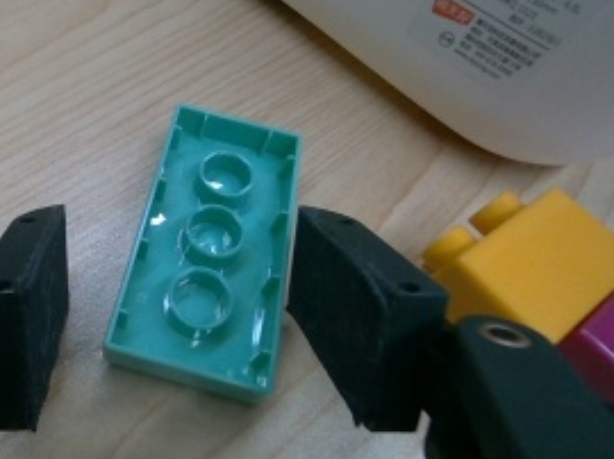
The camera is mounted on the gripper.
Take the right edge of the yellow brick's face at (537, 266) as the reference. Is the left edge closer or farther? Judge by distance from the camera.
closer
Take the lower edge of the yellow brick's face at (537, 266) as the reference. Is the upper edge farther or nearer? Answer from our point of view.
farther
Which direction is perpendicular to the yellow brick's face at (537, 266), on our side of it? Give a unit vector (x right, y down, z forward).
x=0.37, y=-0.48, z=-0.80
